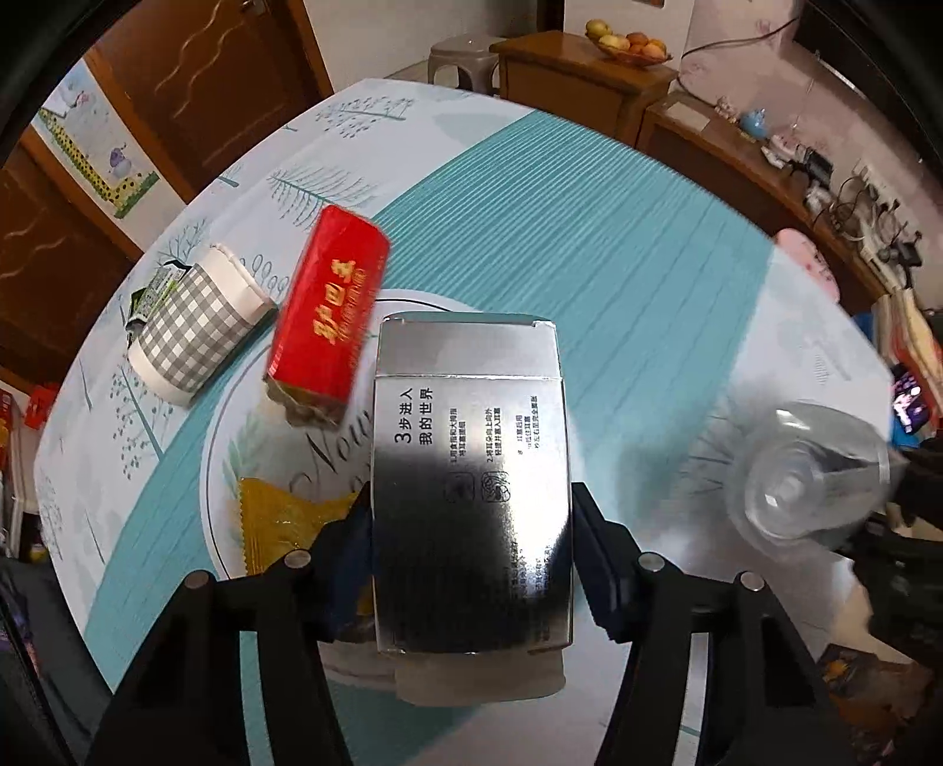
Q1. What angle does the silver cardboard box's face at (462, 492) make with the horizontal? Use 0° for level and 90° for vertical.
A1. 8°

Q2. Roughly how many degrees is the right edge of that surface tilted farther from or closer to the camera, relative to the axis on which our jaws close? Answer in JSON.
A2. {"direction": "farther", "degrees": 3}

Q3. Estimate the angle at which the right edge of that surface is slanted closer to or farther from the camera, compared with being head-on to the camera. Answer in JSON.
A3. {"direction": "farther", "degrees": 3}

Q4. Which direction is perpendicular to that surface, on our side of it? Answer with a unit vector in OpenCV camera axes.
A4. (0.07, -0.32, -0.94)

